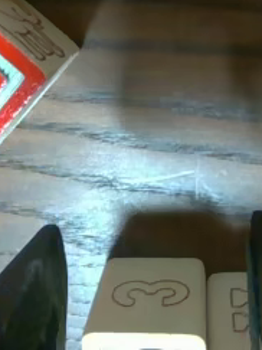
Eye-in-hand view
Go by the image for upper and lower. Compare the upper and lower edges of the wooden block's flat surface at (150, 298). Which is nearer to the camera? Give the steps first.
Normal (right, down, forward): [-0.06, -0.91, -0.41]
Result: Lower.
